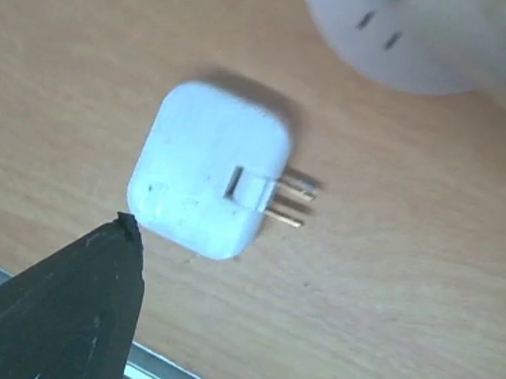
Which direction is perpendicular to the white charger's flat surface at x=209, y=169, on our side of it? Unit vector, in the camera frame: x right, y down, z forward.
[-0.25, 0.18, -0.95]
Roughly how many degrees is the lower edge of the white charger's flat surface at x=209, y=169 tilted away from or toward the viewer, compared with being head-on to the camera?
away by 9 degrees
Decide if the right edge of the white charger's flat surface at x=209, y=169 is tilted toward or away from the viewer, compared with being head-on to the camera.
toward
